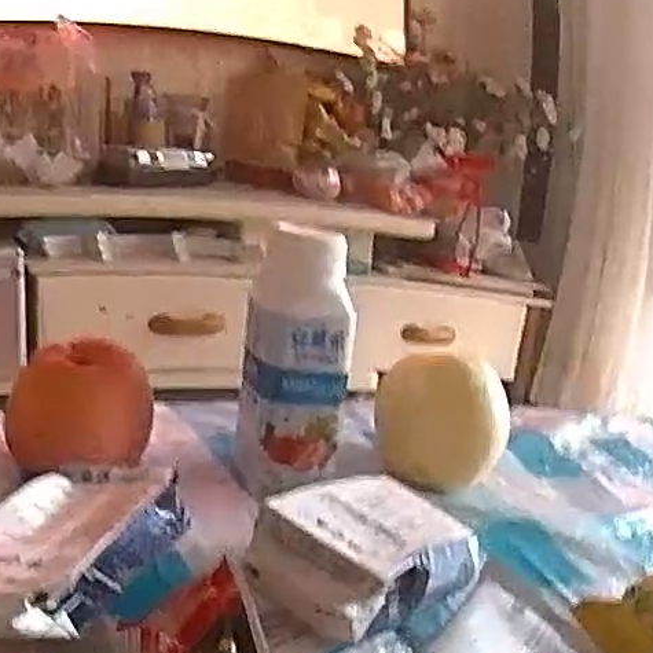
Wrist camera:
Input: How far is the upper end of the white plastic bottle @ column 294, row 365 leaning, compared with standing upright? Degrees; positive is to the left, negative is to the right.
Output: 1
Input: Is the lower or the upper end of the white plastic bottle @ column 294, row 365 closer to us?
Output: The upper end
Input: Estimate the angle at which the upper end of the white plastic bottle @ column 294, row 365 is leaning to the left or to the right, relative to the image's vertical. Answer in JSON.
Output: {"direction": "right", "degrees": 7}
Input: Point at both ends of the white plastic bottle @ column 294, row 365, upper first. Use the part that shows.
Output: column 308, row 227 and column 275, row 503
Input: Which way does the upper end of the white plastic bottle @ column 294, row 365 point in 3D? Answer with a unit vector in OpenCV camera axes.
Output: (0.15, -0.98, -0.15)
